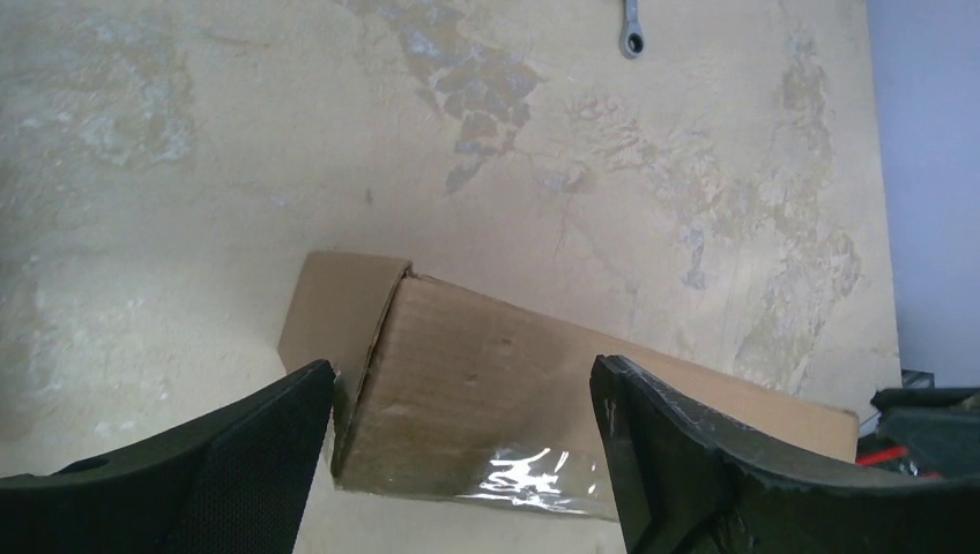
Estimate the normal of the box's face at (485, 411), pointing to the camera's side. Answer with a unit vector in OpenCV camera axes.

(0.45, 0.02, -0.89)

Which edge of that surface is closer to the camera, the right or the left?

left

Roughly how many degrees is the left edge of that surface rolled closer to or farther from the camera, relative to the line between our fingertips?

27° closer

